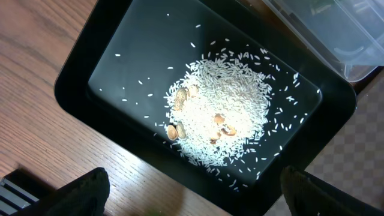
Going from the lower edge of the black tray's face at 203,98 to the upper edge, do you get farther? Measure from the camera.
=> no
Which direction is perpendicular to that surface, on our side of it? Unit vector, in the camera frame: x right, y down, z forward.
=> (-0.04, 0.20, -0.98)
